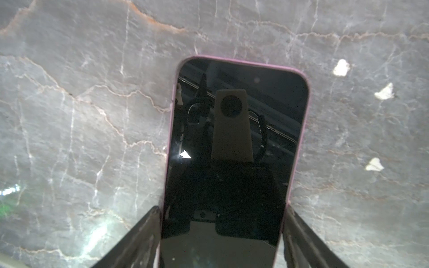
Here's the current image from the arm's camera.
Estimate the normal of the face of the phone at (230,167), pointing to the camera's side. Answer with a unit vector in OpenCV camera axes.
(-0.03, 0.10, -0.99)
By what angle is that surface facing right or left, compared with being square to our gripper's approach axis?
0°
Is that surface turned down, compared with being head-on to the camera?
Yes
